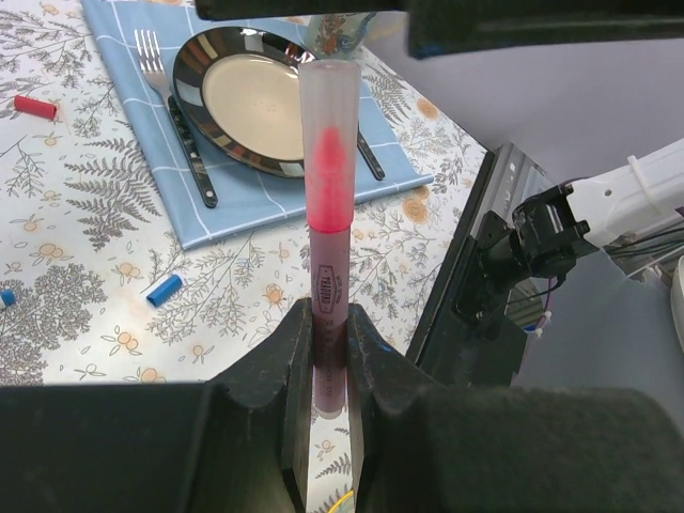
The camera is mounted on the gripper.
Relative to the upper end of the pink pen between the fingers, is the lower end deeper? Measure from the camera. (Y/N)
Y
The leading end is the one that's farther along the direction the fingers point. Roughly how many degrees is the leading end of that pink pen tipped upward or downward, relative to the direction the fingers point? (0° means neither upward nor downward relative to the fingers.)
up by 73°
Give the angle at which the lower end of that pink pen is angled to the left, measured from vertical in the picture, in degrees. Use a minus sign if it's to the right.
0
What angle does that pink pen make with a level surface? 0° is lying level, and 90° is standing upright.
52°
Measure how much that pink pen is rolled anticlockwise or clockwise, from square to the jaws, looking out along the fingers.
clockwise by 1°
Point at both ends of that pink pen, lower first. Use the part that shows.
[328, 417] and [331, 60]
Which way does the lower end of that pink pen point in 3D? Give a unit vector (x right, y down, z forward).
[-0.02, 0.85, 0.53]
